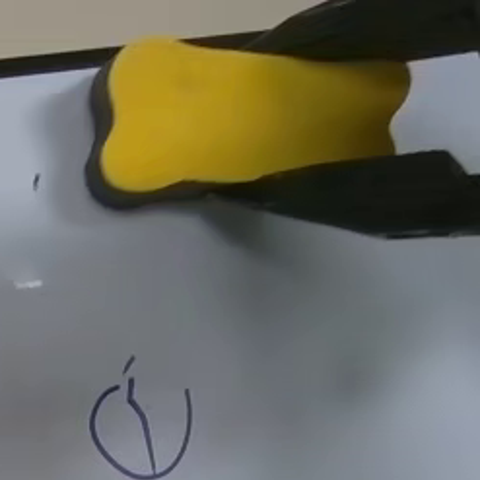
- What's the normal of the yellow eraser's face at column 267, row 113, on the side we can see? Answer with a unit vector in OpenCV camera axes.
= (0.51, -0.07, -0.86)
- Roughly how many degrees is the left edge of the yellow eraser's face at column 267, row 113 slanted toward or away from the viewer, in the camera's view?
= 32 degrees toward.
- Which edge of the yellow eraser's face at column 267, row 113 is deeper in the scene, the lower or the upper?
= Upper.
